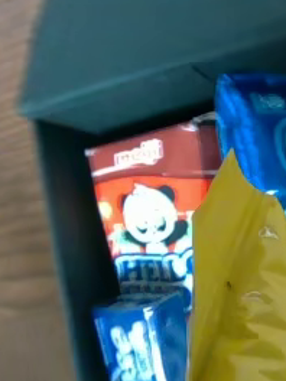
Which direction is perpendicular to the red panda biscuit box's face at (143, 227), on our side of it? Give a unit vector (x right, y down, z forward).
[-0.70, 0.11, -0.71]
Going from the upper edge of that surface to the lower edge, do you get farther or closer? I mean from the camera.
Farther
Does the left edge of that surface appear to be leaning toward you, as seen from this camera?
No
